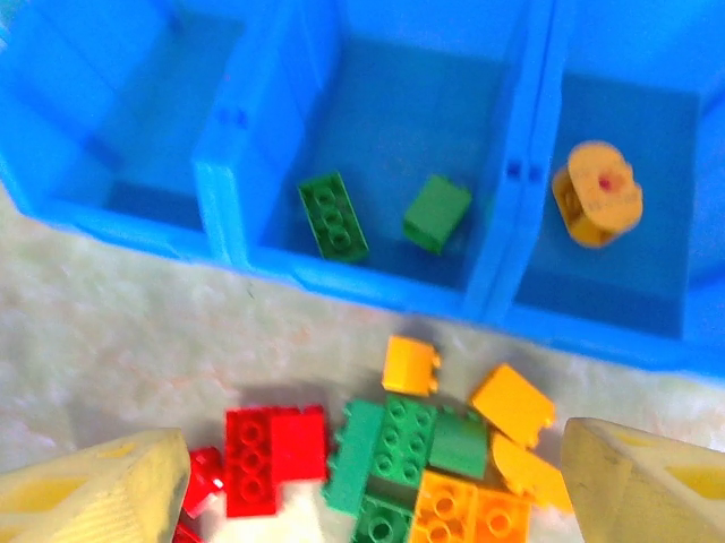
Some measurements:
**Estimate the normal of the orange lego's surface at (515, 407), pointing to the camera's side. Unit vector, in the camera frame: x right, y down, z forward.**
x=-0.07, y=-0.27, z=-0.96

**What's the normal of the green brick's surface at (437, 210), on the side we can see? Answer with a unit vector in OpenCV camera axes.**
x=-0.10, y=-0.26, z=-0.96

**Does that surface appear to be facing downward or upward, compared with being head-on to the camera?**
Up.

